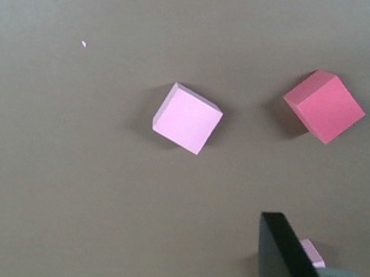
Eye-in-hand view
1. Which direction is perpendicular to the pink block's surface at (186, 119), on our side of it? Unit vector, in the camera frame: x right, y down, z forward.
(0.07, 0.22, -0.97)
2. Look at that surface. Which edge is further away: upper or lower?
Lower.
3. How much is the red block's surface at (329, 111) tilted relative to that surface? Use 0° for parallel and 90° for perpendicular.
1 degree.
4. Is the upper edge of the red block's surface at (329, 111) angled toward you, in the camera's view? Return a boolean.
True
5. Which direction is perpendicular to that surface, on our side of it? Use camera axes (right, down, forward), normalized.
(0.06, 0.24, -0.97)
